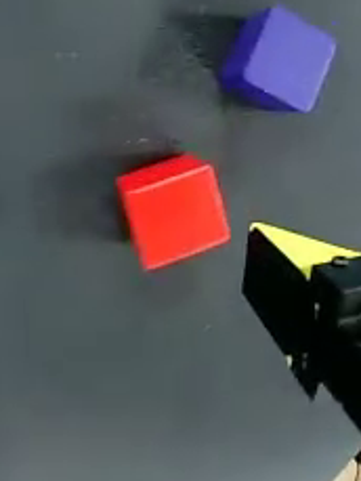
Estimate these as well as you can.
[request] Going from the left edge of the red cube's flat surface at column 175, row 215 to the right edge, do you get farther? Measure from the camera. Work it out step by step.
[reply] Normal (right, down, forward): x=0.24, y=0.30, z=-0.92
Result: Yes.
